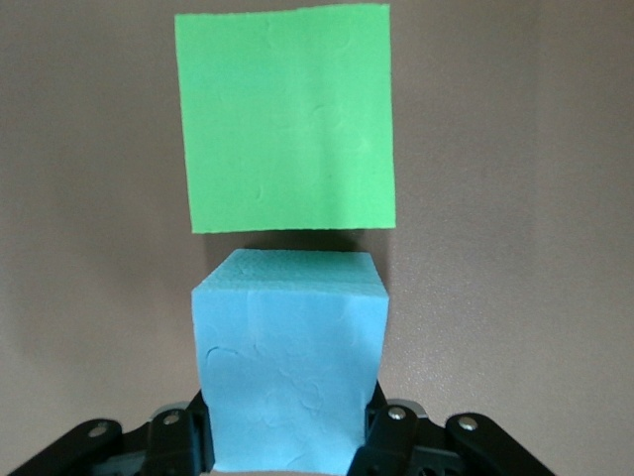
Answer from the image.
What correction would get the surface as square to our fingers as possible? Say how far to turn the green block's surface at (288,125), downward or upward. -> turn it 2 degrees upward
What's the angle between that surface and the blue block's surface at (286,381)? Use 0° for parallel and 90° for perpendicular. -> 3 degrees
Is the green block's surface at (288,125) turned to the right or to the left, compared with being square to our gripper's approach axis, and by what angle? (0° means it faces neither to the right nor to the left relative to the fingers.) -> 1 degree to the left
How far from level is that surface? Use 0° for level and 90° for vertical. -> 1 degree
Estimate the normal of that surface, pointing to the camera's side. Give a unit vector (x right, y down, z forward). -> (-0.02, 0.14, -0.99)
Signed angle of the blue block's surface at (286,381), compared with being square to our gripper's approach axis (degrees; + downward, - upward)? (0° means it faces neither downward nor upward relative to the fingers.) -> 4
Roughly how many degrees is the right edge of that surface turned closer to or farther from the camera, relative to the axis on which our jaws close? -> 1 degree closer to the camera
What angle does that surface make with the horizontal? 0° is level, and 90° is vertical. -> 4 degrees
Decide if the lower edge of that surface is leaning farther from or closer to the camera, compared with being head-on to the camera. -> farther from the camera
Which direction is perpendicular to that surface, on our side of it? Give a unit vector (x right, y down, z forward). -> (-0.02, 0.19, -0.98)
